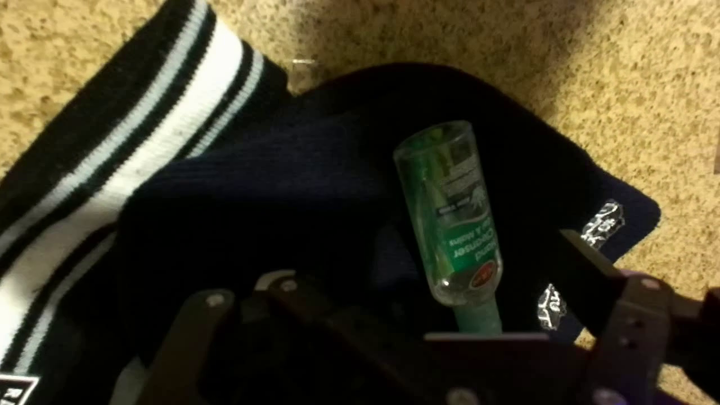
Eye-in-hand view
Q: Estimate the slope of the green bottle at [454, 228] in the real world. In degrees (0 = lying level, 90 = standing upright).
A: 1°
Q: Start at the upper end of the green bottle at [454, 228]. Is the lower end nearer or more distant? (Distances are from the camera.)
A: more distant
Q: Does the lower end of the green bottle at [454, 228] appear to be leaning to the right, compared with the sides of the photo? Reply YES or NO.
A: YES
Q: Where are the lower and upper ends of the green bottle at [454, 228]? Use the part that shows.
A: [480, 336] and [430, 126]
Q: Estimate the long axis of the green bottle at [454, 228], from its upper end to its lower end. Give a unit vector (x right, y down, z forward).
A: [0.29, 0.89, 0.34]
